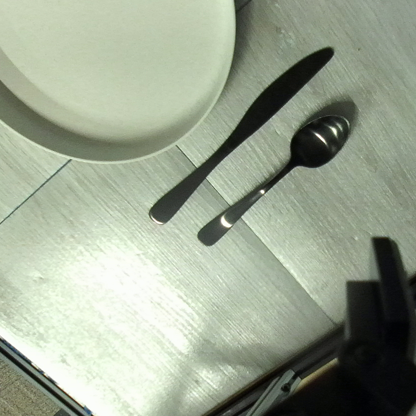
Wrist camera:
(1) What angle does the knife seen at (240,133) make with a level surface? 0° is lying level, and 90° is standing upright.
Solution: 0°.
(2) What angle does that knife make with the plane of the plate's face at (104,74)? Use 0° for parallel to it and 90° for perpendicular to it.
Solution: 0°.
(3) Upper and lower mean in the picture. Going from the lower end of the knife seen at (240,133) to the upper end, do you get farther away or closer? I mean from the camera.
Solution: Closer.
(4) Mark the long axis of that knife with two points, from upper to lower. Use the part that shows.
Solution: (328,44) and (153,221)
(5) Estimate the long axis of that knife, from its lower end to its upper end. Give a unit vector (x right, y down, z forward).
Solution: [0.65, -0.66, -0.37]
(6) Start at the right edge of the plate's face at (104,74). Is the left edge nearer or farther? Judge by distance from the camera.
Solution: Farther.
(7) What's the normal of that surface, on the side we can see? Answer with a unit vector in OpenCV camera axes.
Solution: [-0.21, 0.31, -0.93]
